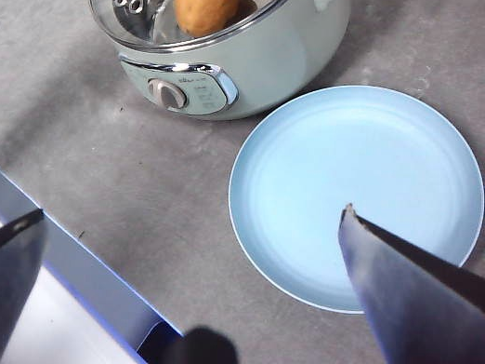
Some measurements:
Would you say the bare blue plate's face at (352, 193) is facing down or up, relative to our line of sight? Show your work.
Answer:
Normal (right, down, forward): x=-0.27, y=-0.36, z=-0.89
Result: up
